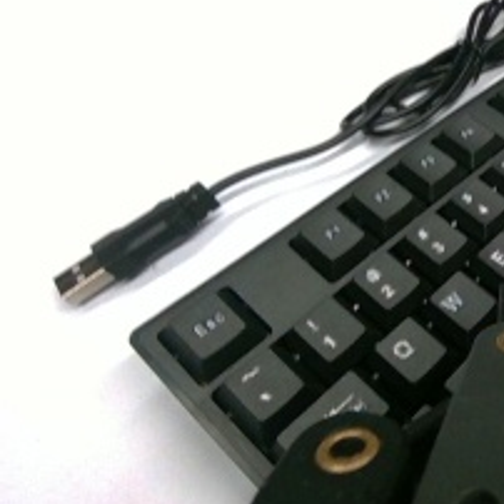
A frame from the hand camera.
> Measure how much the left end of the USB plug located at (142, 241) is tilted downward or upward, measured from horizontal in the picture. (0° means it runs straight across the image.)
downward by 34 degrees
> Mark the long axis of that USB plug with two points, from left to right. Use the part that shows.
(61, 295) and (212, 194)
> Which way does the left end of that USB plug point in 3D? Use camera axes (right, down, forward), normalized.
x=-0.77, y=0.64, z=-0.08
